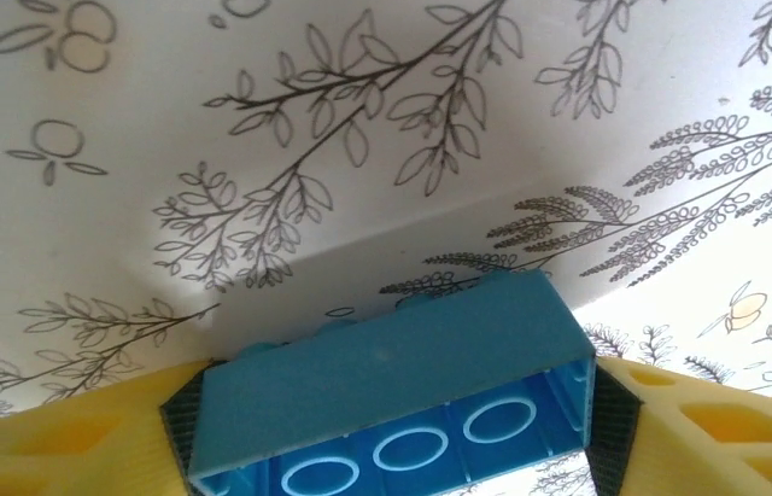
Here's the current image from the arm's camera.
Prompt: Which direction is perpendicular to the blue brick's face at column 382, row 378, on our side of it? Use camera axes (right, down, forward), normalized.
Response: (-0.17, -0.64, -0.75)

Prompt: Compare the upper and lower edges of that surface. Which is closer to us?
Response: Lower.

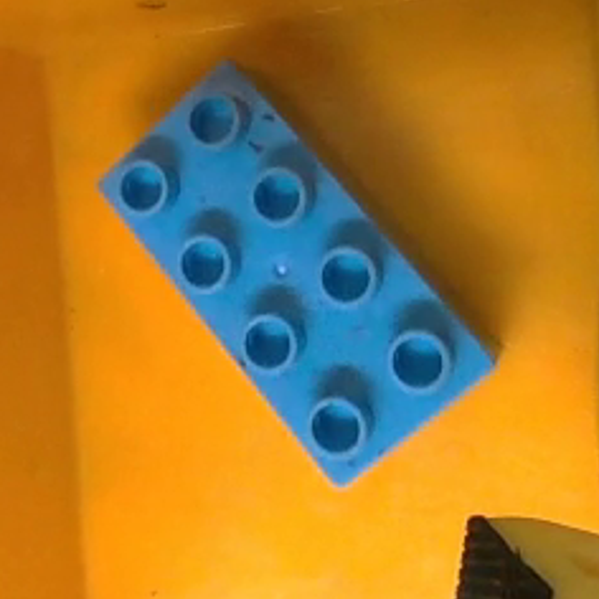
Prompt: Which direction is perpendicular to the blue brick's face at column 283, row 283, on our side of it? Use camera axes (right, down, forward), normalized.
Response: (-0.20, 0.06, -0.98)

